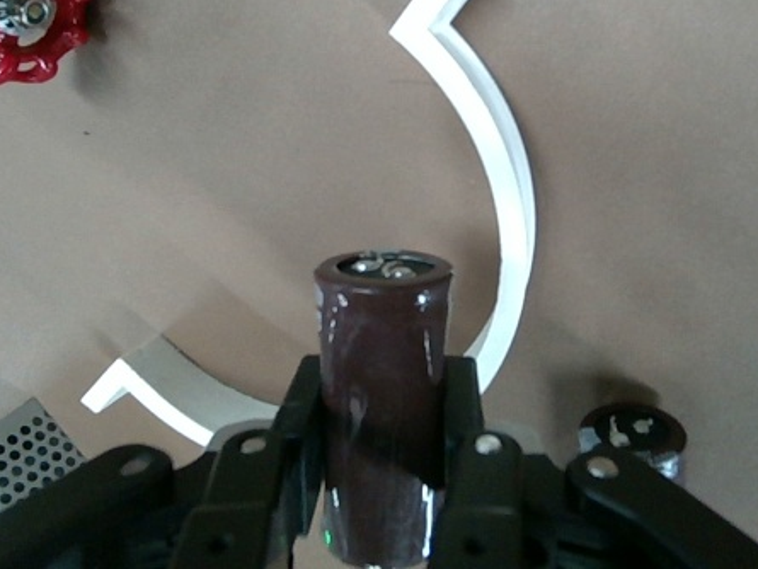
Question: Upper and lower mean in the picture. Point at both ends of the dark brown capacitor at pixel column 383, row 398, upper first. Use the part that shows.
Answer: column 389, row 251 and column 376, row 567

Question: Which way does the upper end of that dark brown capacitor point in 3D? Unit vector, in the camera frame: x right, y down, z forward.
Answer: (0.03, -0.97, -0.26)

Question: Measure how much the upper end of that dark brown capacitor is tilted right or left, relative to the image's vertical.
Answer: 2 deg right.

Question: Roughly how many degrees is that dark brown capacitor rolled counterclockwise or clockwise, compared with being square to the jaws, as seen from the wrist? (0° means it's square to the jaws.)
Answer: 4 deg clockwise.

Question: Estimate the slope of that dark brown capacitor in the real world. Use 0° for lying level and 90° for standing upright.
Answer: 10 deg.

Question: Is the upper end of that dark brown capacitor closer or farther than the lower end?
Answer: Closer.

